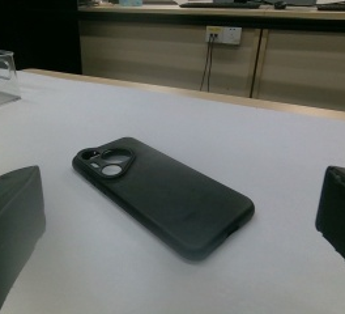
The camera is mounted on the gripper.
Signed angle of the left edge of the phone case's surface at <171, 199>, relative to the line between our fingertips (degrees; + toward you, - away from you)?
-2

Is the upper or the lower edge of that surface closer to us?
The lower edge

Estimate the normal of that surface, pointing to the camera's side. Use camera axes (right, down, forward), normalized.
x=0.01, y=-0.85, z=-0.52

